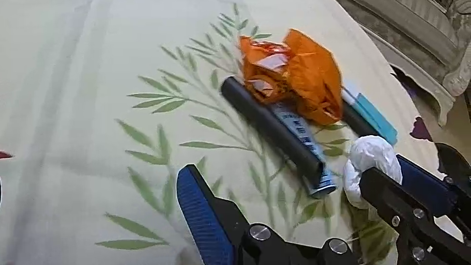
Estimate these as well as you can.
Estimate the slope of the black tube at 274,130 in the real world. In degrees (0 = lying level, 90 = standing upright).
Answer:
9 deg.
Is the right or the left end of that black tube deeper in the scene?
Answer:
The left end.
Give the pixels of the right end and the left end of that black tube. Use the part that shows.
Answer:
323,179 and 221,83
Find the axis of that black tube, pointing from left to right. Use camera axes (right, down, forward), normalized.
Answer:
[0.65, 0.62, -0.44]
